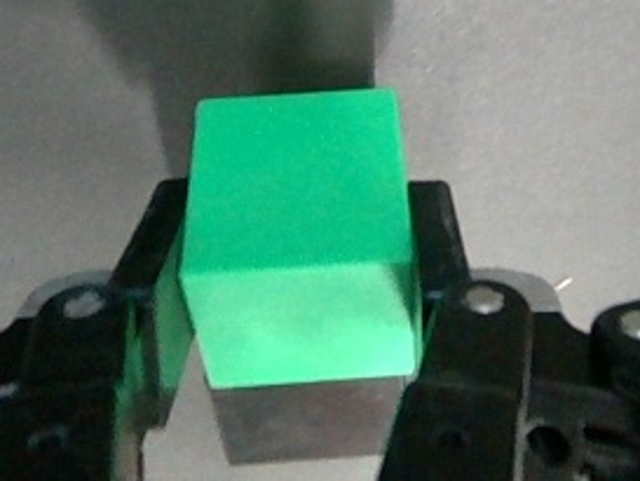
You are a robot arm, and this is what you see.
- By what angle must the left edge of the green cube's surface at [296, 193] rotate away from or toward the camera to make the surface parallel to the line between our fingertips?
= Turn it away from the camera by 2°.
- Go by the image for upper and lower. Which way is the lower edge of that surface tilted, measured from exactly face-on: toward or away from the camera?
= Toward.
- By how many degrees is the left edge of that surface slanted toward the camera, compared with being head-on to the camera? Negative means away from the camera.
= -3
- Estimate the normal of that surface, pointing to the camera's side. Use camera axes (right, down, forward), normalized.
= x=-0.02, y=-0.54, z=-0.84
